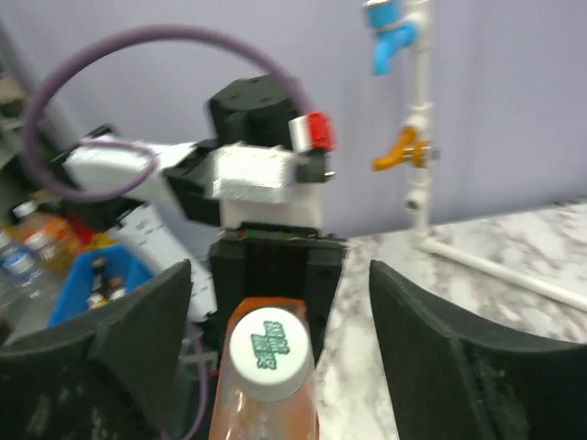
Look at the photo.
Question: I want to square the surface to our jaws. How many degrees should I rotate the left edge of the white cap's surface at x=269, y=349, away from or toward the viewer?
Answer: Turn it away from the viewer by 4°.

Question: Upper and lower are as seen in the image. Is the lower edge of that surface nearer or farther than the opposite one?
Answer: Nearer.

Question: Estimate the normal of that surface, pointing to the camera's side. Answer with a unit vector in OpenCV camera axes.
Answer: [0.05, -0.61, -0.79]

